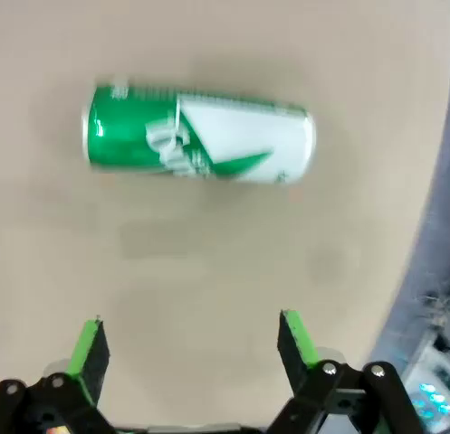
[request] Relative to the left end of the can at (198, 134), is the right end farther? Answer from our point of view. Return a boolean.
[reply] True
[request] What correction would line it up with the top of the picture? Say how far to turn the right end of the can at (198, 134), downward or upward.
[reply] Turn it up by 6 deg.
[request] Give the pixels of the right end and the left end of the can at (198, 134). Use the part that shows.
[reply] (314, 150) and (81, 127)
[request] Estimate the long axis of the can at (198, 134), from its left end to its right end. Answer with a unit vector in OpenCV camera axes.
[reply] (0.97, 0.06, 0.25)
